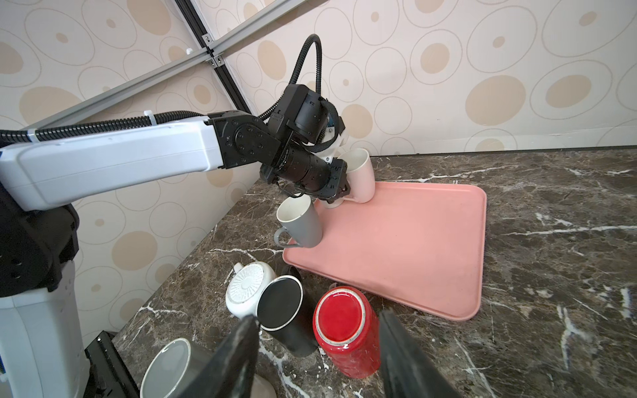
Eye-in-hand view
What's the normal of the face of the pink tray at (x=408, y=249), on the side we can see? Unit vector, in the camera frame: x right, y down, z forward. x=-0.37, y=-0.73, z=-0.58
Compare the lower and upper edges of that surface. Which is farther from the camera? upper
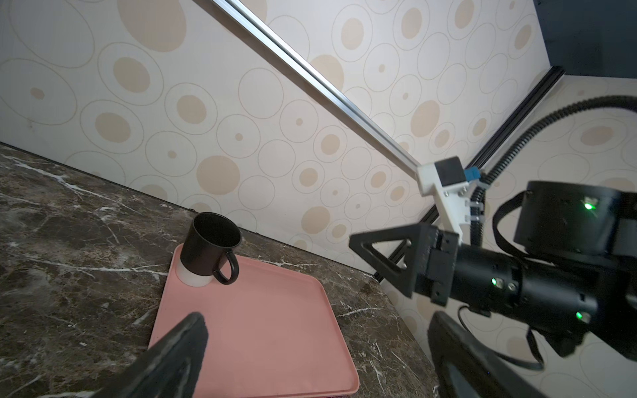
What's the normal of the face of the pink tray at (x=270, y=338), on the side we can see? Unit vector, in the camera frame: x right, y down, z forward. x=0.57, y=-0.78, z=-0.26
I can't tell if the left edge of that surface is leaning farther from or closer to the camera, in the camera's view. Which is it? closer
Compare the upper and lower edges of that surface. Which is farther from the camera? upper
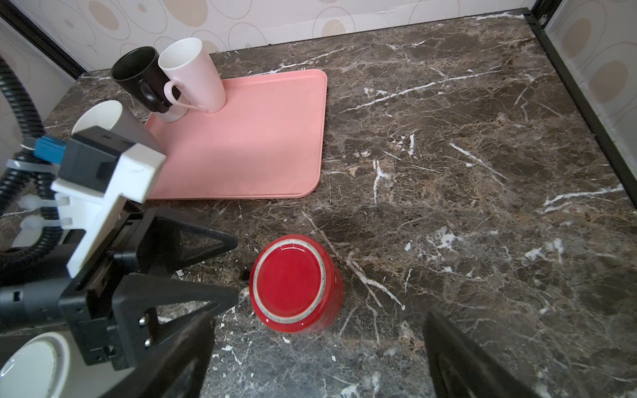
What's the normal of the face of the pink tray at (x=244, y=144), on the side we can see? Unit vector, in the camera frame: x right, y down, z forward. x=-0.17, y=-0.45, z=-0.88
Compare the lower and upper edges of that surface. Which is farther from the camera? upper
